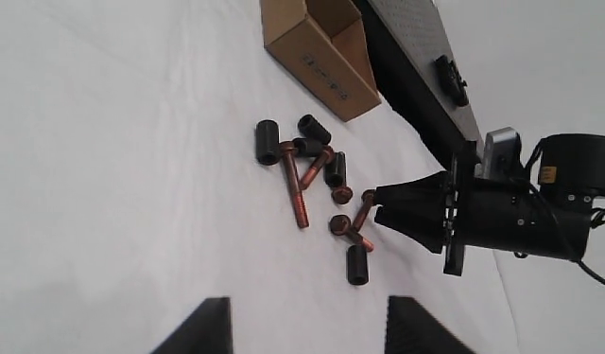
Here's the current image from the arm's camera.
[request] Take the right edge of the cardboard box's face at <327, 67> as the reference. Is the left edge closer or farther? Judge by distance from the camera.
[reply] Closer.
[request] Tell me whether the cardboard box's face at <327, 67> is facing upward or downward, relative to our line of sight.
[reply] Down.
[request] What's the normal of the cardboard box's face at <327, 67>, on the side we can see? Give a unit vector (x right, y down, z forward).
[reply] x=0.11, y=0.81, z=-0.57
